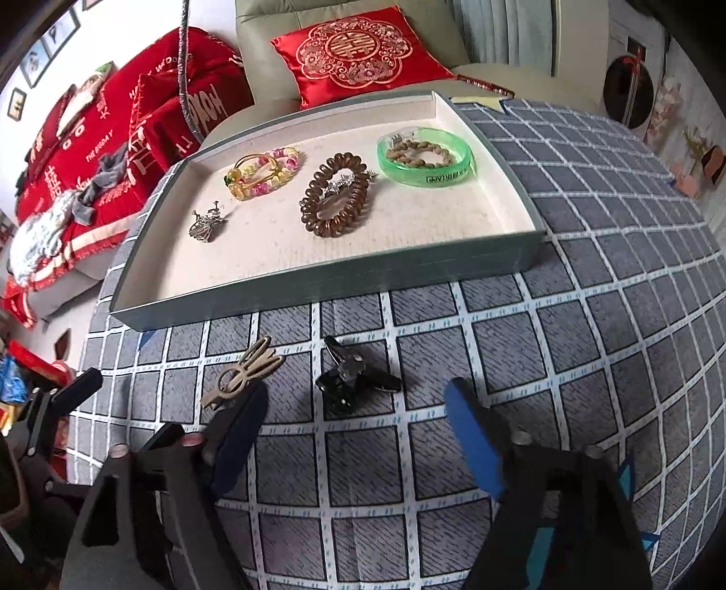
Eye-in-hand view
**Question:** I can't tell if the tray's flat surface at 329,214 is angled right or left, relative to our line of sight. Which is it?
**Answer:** left

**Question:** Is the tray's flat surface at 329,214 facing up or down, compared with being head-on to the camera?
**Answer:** up

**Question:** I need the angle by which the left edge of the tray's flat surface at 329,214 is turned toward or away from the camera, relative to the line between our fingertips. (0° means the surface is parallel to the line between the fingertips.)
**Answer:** away by 11°

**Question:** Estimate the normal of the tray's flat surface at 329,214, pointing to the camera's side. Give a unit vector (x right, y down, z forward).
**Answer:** x=-0.17, y=-0.50, z=-0.85

